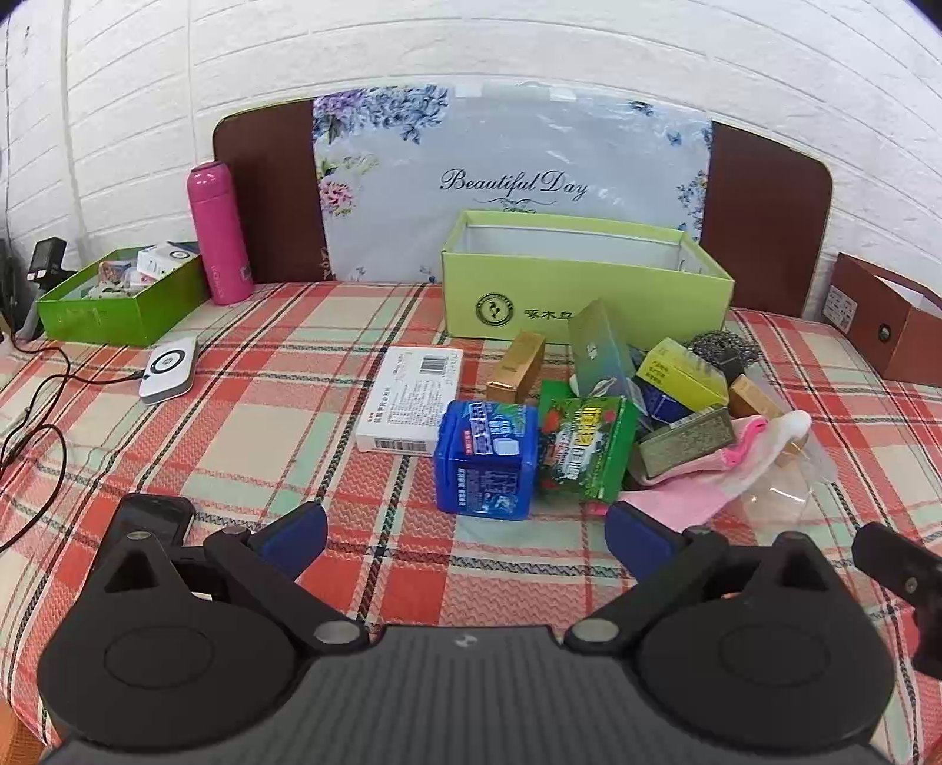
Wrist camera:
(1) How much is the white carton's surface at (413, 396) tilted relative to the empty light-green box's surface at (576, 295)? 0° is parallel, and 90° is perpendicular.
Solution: 89°
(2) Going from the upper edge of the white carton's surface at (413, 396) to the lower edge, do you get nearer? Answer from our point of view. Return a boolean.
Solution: True
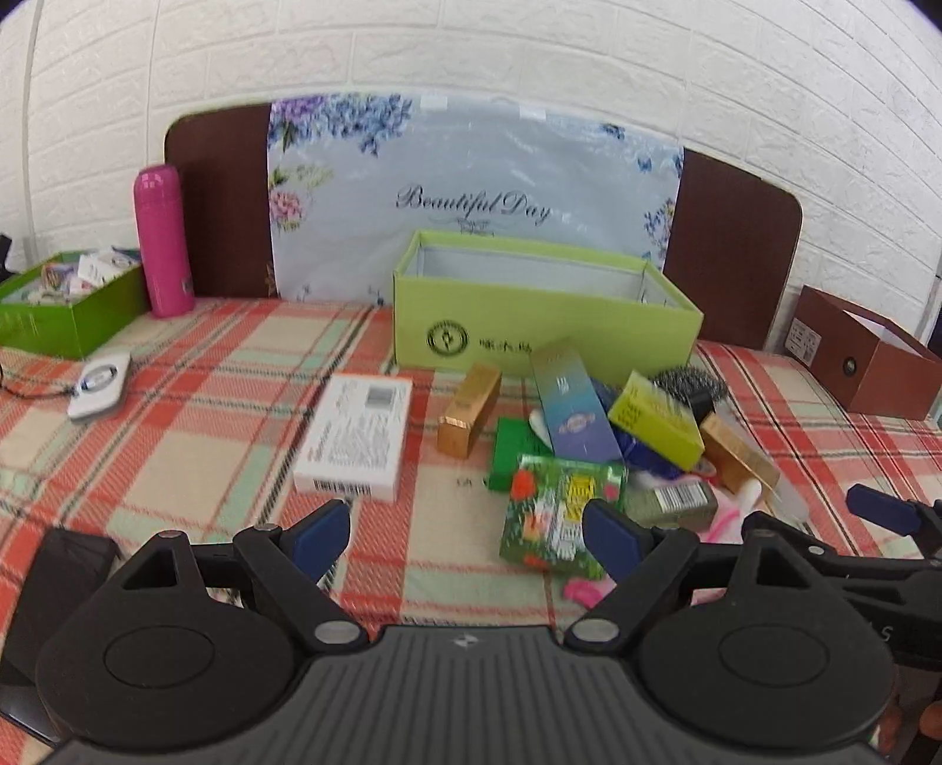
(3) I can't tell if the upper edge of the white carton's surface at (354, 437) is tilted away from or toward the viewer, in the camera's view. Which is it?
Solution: Away from the viewer
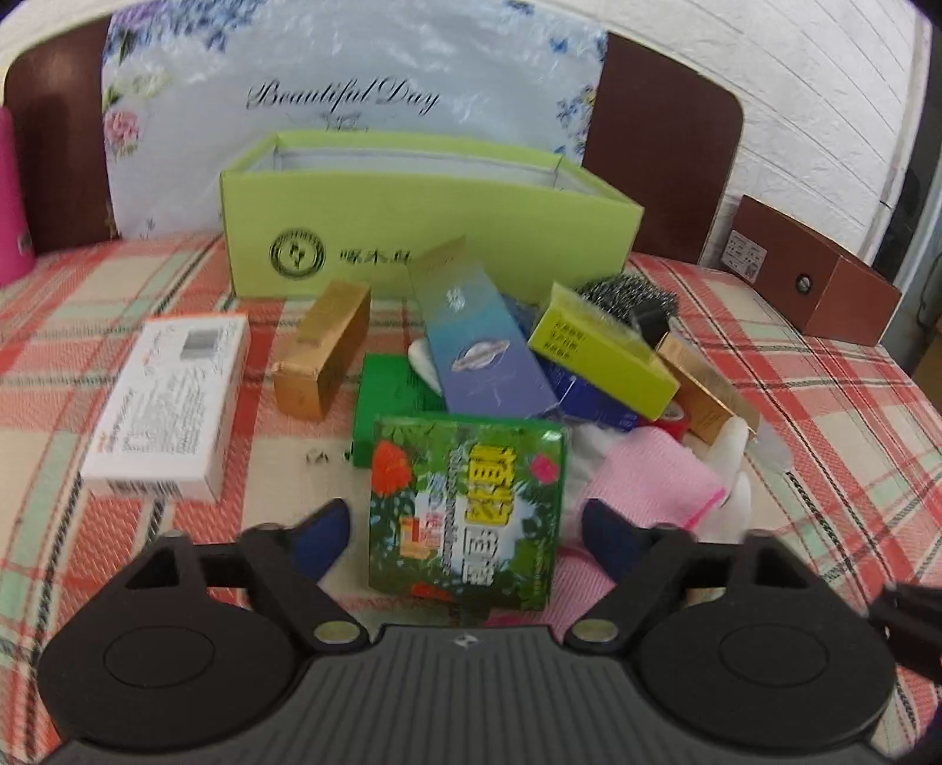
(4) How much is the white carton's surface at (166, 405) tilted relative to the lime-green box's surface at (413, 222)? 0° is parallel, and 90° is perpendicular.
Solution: 90°
